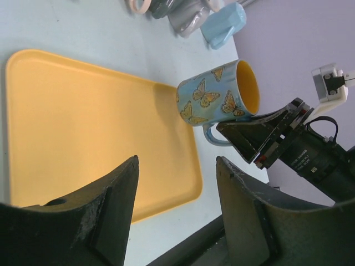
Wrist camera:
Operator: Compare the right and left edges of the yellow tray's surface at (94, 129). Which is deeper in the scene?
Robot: Right.
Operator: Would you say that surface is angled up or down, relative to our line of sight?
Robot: Up.
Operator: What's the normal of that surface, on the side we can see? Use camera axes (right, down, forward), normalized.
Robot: (0.75, -0.23, -0.61)
